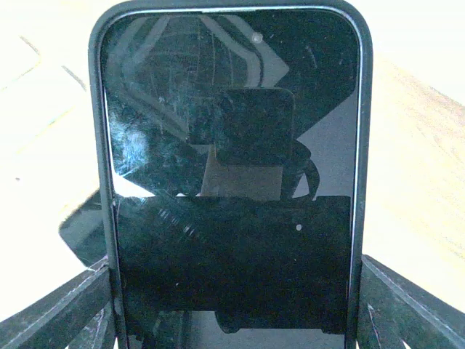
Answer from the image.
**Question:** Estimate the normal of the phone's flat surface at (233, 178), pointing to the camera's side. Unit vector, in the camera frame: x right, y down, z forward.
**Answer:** [0.00, 0.15, -0.99]

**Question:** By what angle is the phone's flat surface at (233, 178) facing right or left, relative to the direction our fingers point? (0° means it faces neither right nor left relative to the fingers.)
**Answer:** 0°

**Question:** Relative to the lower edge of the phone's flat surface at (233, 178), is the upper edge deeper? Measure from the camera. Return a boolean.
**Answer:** false

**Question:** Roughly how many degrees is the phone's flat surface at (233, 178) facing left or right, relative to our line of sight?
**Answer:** 0°

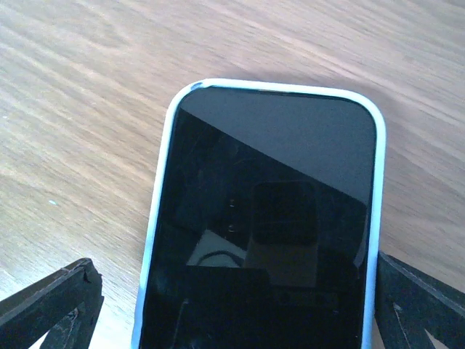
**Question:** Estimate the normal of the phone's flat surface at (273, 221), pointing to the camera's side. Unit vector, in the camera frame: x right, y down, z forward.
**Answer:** [-0.16, -0.11, -0.98]

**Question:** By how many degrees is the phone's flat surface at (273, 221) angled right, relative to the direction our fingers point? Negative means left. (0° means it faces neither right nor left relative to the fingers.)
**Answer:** -10

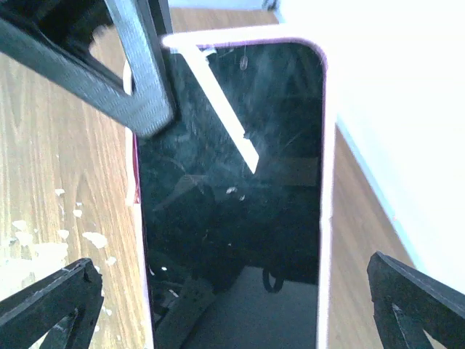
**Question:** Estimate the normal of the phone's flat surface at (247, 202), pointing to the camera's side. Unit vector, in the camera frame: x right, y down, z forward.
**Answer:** [-0.18, 0.17, -0.97]

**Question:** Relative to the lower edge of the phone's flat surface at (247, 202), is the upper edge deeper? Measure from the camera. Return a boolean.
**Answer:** false

